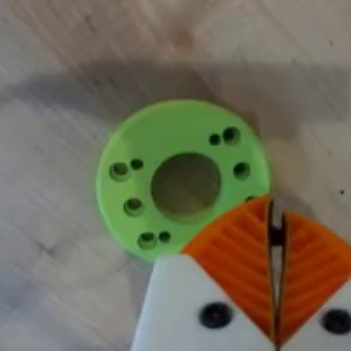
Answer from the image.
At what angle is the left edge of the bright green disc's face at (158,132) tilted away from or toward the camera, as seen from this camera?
toward by 2 degrees
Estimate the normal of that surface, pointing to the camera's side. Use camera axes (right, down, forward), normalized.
x=0.08, y=0.19, z=-0.98
